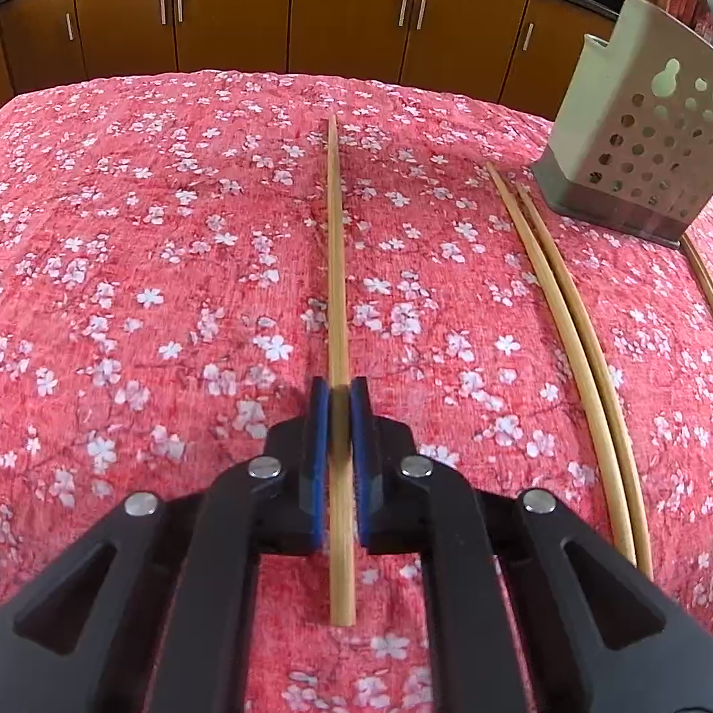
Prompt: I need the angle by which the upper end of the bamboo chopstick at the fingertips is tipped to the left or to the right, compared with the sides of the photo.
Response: left by 1 deg

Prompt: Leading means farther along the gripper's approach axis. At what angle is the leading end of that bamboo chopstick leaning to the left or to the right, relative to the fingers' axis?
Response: left by 1 deg

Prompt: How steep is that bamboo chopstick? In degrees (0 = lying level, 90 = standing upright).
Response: 1 deg

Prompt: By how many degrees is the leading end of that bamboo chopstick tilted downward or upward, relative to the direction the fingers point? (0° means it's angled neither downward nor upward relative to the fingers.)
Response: up by 35 deg

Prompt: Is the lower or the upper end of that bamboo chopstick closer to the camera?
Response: lower

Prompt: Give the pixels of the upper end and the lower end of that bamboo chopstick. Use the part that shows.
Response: column 332, row 115 and column 345, row 625

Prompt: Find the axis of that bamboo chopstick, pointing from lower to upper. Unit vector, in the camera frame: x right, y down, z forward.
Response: [-0.05, -0.86, 0.50]

